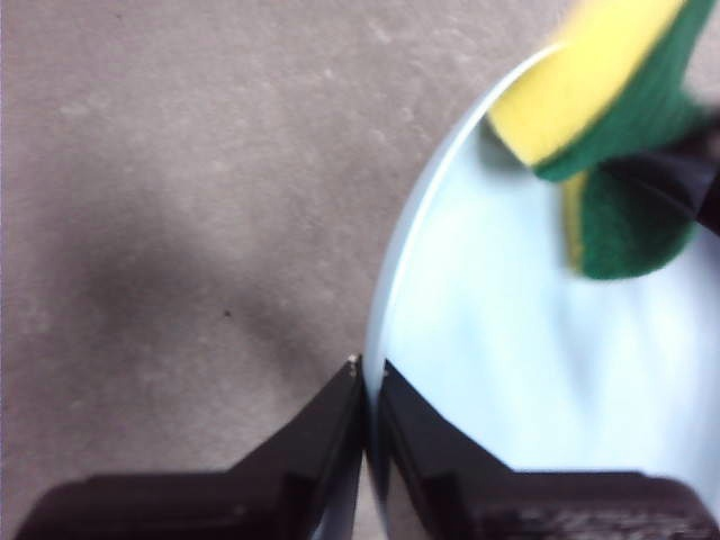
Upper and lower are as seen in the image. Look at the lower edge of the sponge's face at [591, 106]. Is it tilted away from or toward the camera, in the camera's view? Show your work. Normal (right, down, forward): [0.28, 0.43, -0.86]
Result: Away
